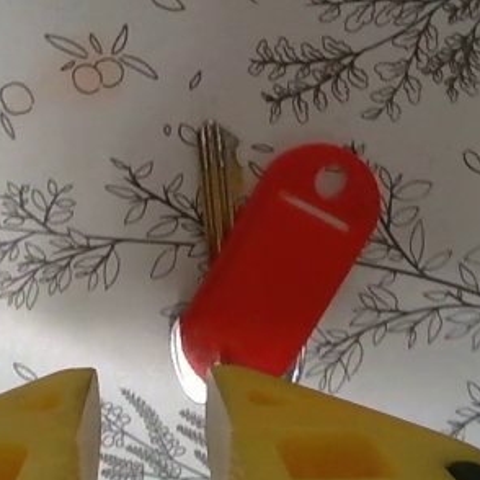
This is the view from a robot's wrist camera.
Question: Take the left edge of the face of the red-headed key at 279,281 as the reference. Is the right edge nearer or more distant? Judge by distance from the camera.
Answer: More distant

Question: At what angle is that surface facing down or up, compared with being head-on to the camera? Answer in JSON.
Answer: {"direction": "down", "degrees": 20}

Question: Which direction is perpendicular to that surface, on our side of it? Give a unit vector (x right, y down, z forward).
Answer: (0.12, 0.29, -0.95)

